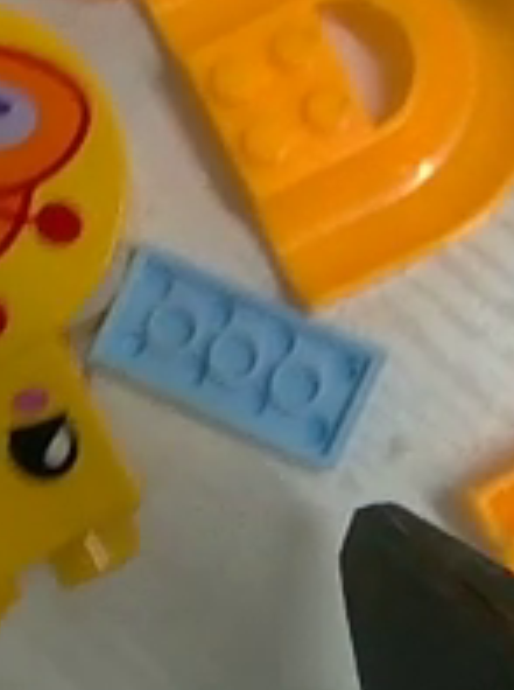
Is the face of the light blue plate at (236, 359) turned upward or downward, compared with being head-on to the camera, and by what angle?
3° upward
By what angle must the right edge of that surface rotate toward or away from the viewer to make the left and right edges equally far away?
Turn it 3° toward the viewer
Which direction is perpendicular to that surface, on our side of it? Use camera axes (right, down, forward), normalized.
x=0.07, y=-0.06, z=-1.00
